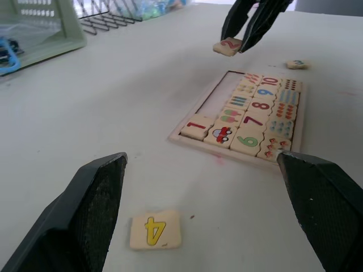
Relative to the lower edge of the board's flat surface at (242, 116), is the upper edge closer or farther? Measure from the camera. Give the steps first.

Normal (right, down, forward): x=-0.04, y=-0.77, z=-0.64
Result: Farther

